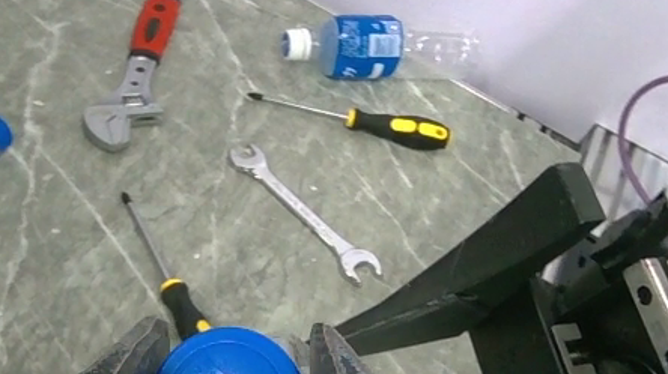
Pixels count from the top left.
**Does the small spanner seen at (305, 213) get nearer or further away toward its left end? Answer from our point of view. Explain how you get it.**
Ends: left (234, 146); right (375, 280)
Axis, right to left (right, down, forward): (-0.70, -0.65, 0.29)
Result: further away

